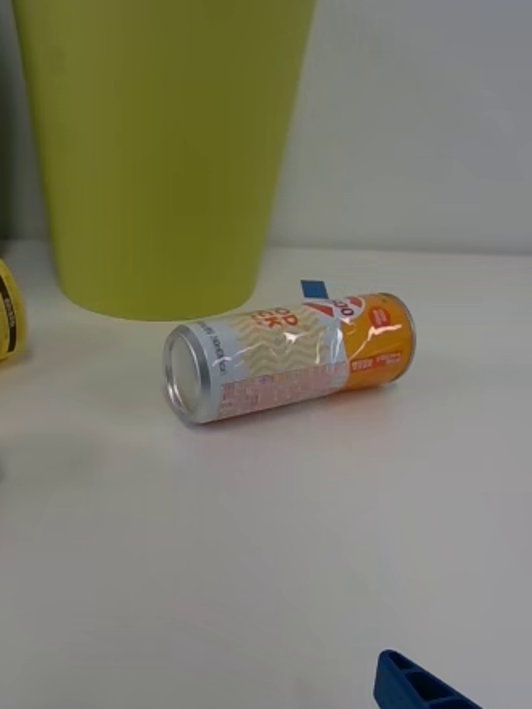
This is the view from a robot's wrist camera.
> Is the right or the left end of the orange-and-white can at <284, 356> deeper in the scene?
Right.
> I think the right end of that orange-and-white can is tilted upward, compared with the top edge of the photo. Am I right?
Yes.
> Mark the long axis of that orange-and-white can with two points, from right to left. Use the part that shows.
<414, 328> and <166, 383>
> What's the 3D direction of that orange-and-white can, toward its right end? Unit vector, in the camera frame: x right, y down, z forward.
x=0.85, y=-0.17, z=0.49
